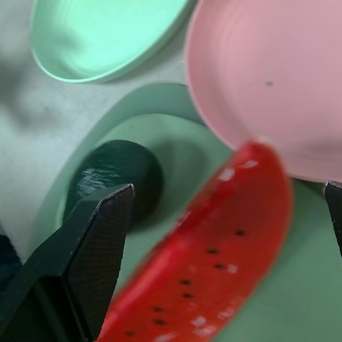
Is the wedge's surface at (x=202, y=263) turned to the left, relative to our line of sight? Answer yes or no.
no
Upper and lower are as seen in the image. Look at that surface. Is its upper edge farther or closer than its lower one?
closer
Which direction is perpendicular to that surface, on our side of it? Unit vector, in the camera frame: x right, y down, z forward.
[0.29, 0.41, -0.86]
